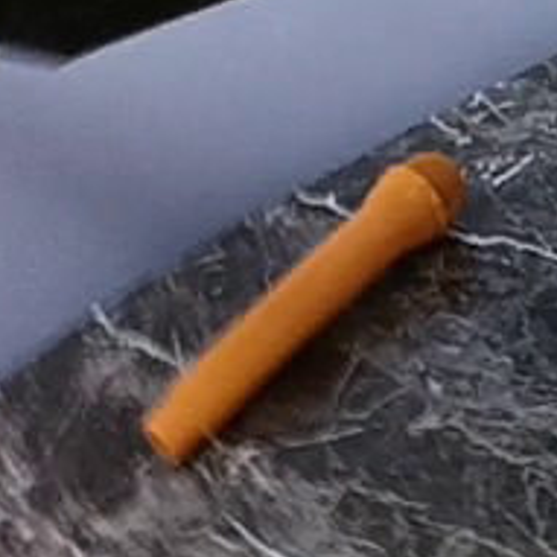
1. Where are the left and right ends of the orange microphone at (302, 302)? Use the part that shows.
(156, 448) and (454, 165)
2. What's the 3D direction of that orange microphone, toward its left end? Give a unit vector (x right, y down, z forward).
(-0.69, 0.60, -0.39)
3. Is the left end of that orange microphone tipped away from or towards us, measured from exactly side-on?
towards us
